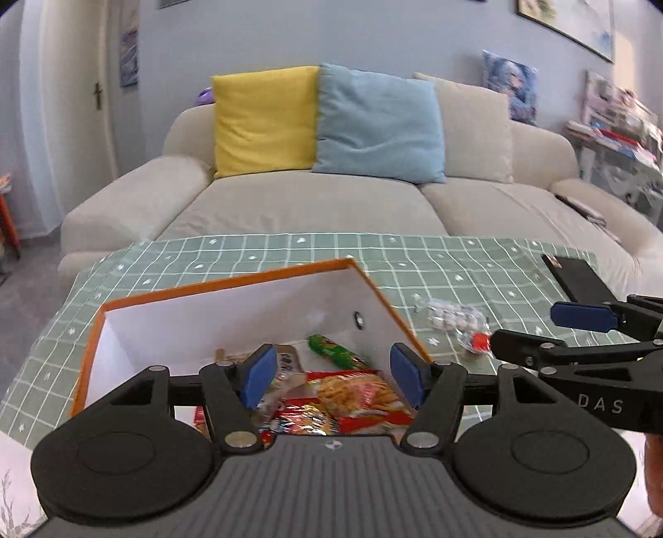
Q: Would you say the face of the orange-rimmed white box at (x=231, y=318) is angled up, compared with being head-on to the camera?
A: no
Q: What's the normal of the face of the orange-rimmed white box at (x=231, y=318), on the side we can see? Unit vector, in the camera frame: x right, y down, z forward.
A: [0.34, 0.52, -0.78]
